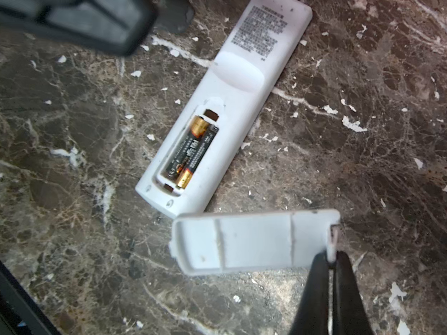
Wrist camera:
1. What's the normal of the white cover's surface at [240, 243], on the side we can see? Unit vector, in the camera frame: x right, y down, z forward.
[-0.28, 0.37, -0.89]
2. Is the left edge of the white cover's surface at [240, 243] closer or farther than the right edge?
Farther.
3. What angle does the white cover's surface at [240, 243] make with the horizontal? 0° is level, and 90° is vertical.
25 degrees.
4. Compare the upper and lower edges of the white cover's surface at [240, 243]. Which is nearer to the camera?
The upper edge.
